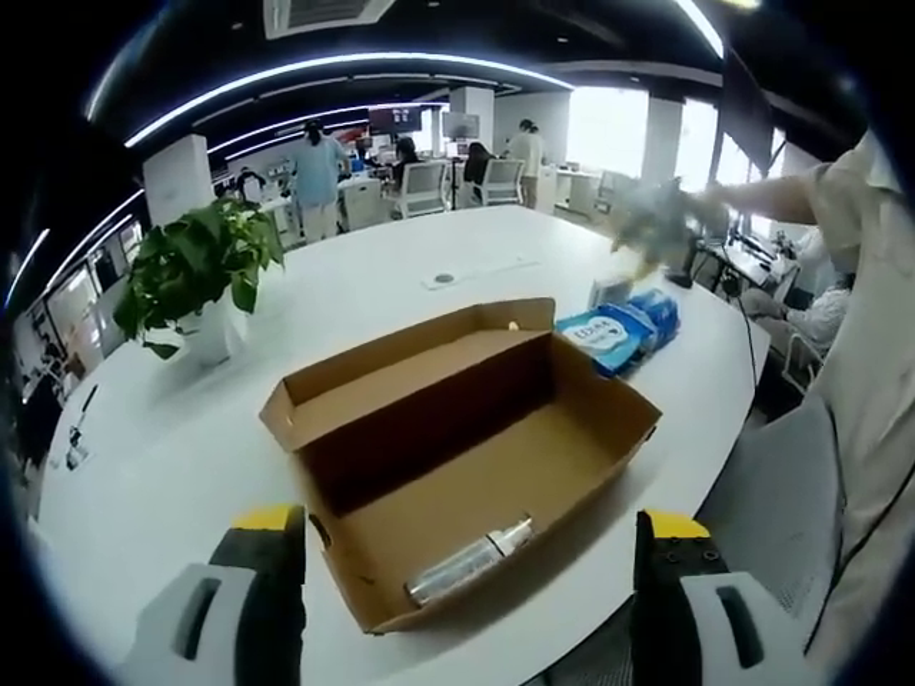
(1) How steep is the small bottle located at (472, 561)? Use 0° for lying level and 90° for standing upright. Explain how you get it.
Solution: Ends: right (532, 521); left (409, 596)
Axis, left to right (right, down, forward): x=0.85, y=-0.30, z=0.44
Up: x=-0.03, y=-0.79, z=-0.61
Result: 3 degrees
